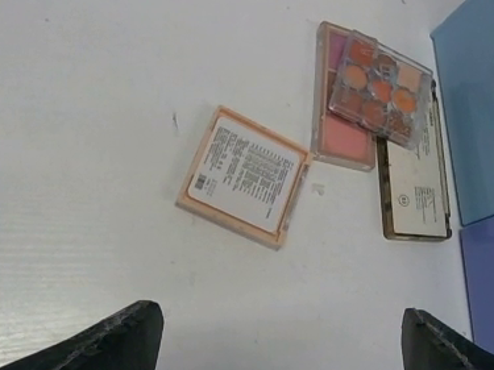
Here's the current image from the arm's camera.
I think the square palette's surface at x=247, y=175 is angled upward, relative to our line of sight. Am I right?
yes
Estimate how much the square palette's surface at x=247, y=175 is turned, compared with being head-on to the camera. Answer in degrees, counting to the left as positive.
-19
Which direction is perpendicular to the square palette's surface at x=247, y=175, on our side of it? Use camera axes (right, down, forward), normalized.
[0.31, -0.31, -0.90]
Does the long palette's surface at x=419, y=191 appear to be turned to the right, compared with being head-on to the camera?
yes
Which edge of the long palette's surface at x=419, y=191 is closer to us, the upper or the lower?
the lower edge
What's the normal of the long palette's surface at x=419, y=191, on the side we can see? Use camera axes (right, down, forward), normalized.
[0.30, -0.32, -0.90]
